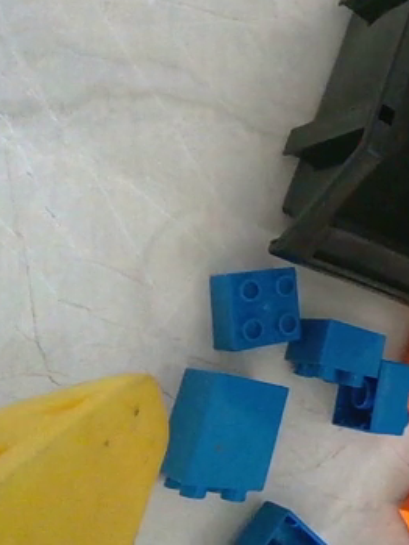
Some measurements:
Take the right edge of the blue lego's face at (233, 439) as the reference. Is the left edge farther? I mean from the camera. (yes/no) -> no
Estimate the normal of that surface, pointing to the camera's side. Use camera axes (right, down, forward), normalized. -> (0.34, -0.05, -0.94)
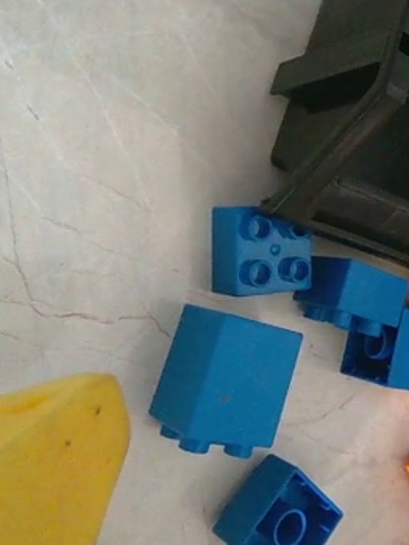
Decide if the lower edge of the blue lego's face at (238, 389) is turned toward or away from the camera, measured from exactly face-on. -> away
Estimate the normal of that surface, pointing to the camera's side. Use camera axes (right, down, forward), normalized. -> (0.39, 0.07, -0.92)
